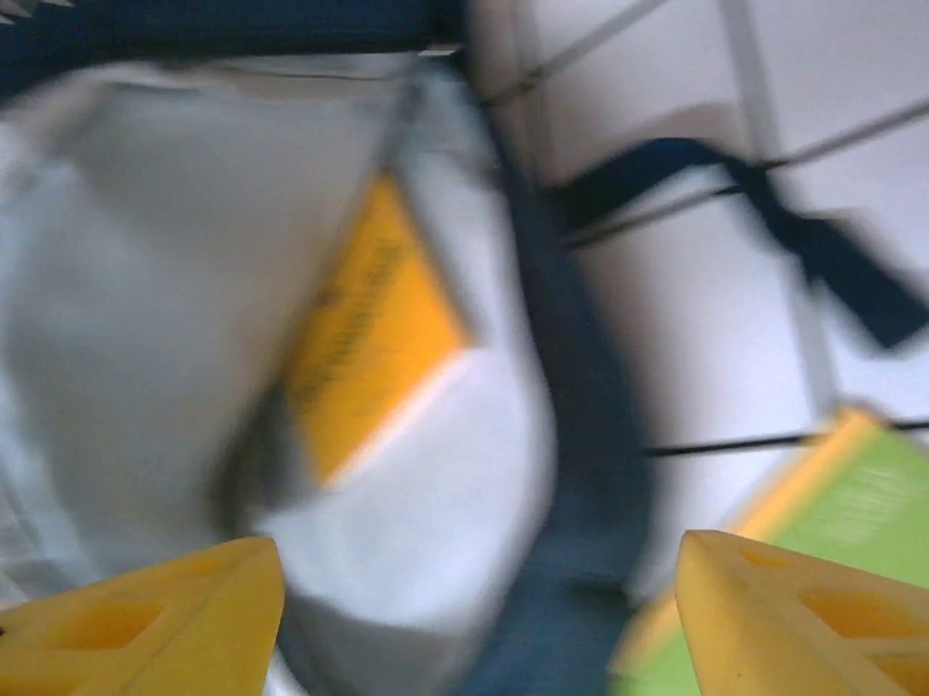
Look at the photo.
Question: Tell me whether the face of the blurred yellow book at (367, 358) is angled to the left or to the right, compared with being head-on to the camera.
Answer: Left

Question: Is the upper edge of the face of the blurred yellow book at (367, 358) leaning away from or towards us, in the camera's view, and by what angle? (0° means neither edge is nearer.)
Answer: 0°

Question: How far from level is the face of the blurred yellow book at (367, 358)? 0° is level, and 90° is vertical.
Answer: 17°

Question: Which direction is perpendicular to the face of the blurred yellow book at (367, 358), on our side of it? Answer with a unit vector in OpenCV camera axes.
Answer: [-0.47, -0.01, -0.88]

